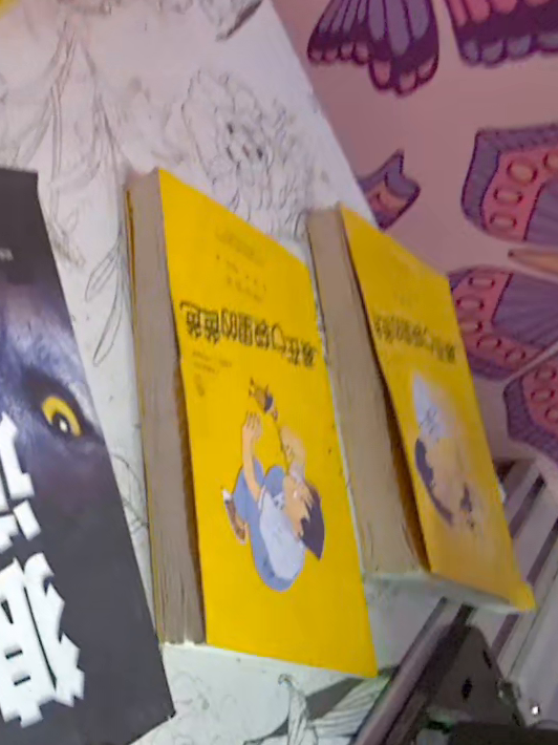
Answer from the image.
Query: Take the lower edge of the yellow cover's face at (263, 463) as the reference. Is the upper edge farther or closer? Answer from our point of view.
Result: Farther
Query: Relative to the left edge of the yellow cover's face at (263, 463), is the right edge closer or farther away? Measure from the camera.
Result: Farther away
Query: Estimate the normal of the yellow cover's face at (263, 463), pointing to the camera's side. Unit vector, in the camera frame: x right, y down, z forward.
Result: (0.89, -0.26, -0.38)
